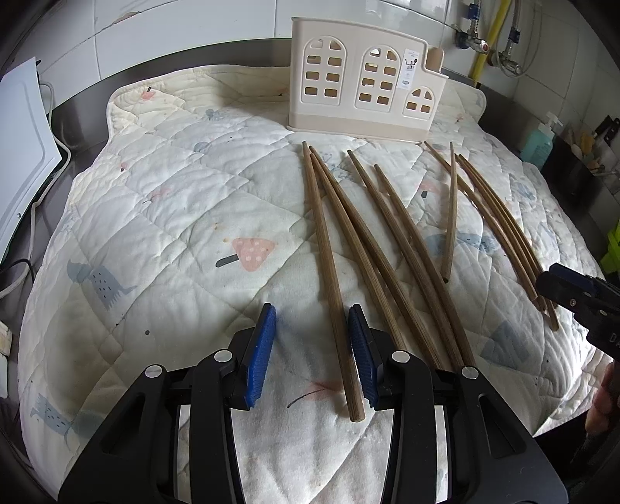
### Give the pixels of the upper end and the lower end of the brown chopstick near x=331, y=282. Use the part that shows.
x=303, y=142 and x=356, y=422

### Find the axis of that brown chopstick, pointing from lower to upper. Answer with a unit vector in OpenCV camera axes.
[-0.12, -0.80, 0.59]

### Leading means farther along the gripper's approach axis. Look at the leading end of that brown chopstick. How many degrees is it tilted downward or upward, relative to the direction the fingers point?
38 deg up

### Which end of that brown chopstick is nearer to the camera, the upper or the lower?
lower

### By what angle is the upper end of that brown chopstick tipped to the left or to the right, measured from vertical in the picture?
11 deg left

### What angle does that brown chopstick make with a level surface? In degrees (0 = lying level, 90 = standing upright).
0 deg

